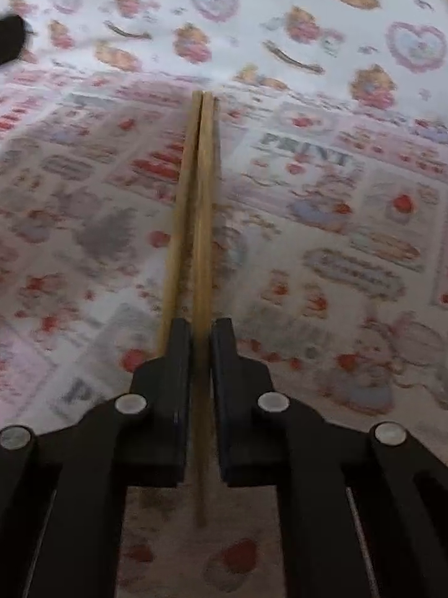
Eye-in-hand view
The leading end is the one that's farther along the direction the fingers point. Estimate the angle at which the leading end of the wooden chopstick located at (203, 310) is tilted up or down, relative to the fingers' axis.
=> up by 38°
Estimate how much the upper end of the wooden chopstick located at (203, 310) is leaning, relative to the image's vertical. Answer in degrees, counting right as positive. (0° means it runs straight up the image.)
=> 1
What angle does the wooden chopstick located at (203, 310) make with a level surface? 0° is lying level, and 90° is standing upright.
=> 3°
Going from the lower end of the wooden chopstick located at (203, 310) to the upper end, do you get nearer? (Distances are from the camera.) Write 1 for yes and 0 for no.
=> 0
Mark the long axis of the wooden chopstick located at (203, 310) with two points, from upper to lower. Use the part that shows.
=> (206, 92) and (199, 526)
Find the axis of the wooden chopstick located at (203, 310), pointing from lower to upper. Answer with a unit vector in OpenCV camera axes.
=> x=-0.02, y=-0.89, z=0.45
